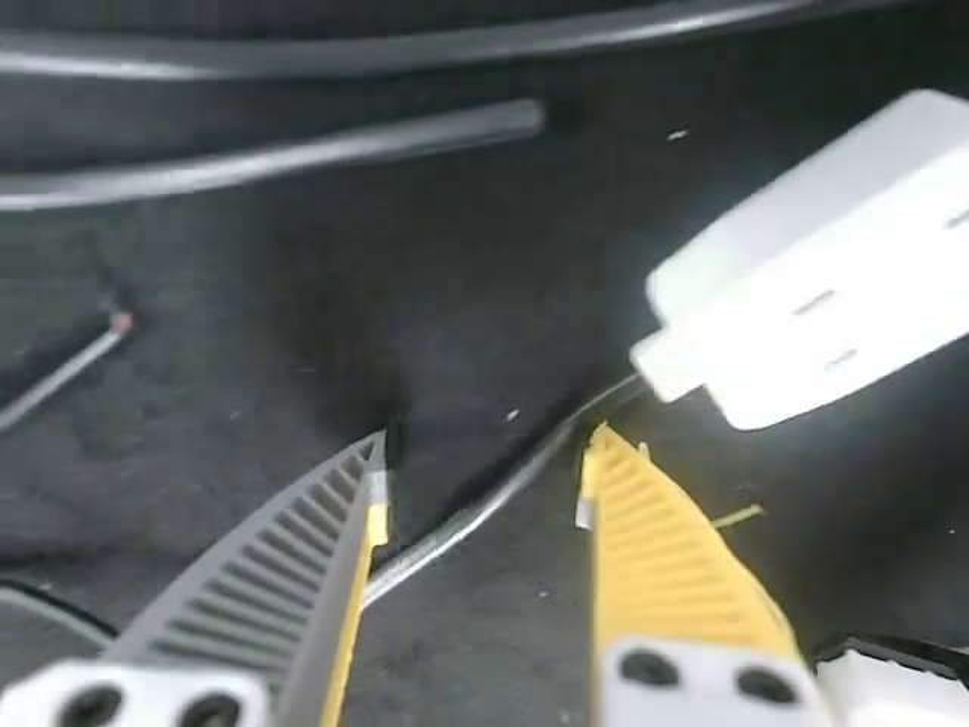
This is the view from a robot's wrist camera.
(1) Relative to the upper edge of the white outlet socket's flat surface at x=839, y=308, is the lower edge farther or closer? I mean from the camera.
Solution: Farther.
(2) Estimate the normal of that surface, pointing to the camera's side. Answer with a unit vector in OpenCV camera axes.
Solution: x=-0.01, y=0.48, z=-0.88
